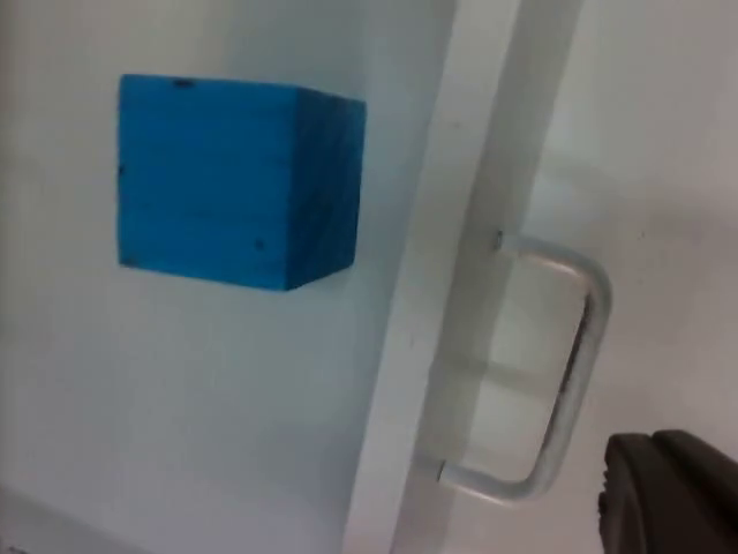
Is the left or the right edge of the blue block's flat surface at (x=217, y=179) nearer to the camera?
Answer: Right.
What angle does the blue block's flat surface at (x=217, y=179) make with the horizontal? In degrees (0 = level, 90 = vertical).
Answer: 11 degrees.
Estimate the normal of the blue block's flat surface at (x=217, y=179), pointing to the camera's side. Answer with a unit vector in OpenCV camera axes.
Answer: [-0.32, 0.16, -0.93]
